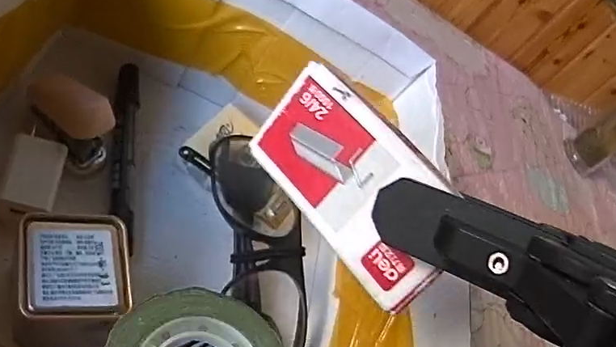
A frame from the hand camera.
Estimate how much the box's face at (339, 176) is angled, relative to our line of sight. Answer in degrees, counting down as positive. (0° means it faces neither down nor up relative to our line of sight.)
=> -2
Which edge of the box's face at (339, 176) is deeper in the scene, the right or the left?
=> left
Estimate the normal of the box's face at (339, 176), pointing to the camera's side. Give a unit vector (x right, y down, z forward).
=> [-0.43, -0.03, -0.90]
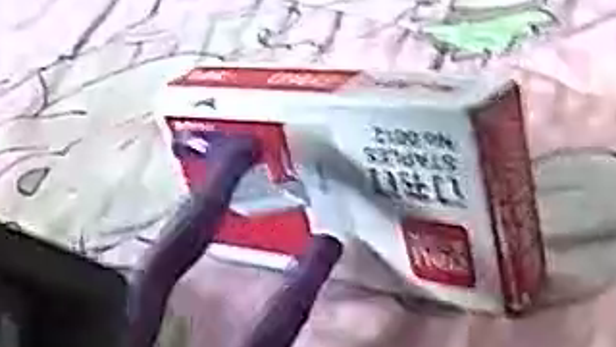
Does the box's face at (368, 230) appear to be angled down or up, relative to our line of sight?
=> down
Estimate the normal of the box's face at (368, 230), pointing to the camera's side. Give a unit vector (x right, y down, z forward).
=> [-0.56, 0.51, -0.65]
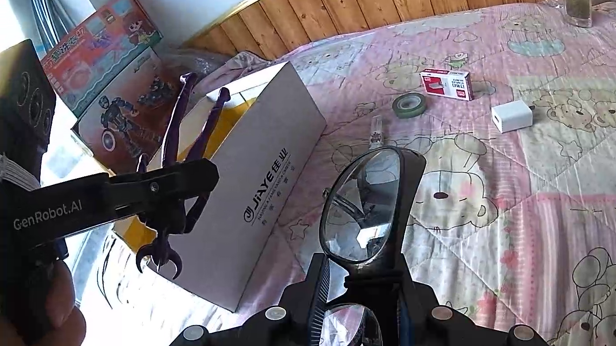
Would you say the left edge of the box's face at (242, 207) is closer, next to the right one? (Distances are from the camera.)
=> yes
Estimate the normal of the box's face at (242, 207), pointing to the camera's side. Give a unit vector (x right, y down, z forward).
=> [0.79, 0.01, -0.61]
